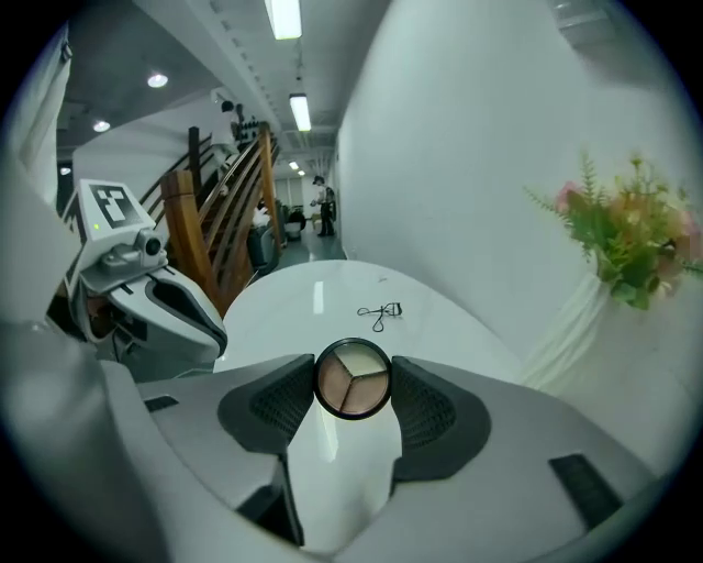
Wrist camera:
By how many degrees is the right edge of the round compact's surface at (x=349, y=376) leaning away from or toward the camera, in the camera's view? away by 2 deg
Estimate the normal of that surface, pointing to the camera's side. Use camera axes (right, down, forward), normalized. [0.05, -0.63, -0.78]
